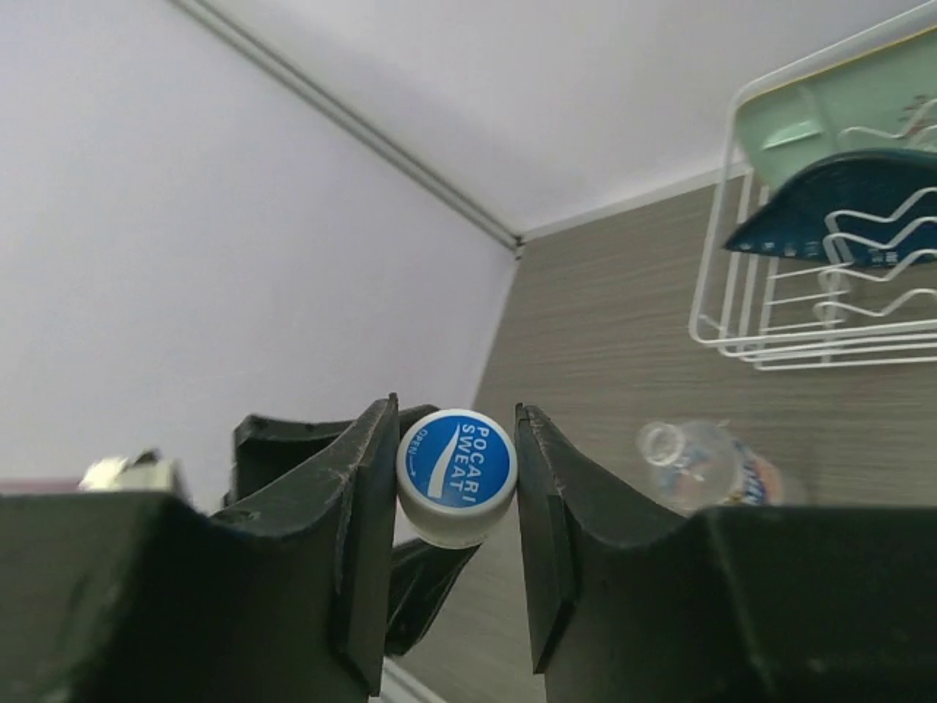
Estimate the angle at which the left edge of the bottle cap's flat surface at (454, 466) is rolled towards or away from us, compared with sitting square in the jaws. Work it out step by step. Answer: Normal (right, down, forward): (0.15, -0.63, -0.76)
Line between the fingertips: (1.00, 0.01, 0.00)
Result: 9° towards us
